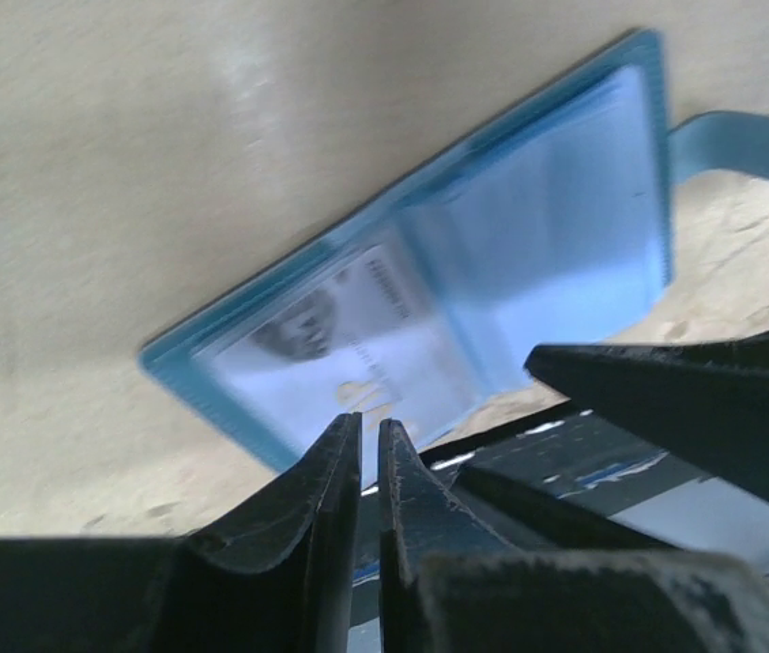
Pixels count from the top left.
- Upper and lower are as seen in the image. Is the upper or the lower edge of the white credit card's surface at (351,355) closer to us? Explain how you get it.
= Normal (right, down, forward): (0.35, 0.61, -0.71)
Result: the upper edge
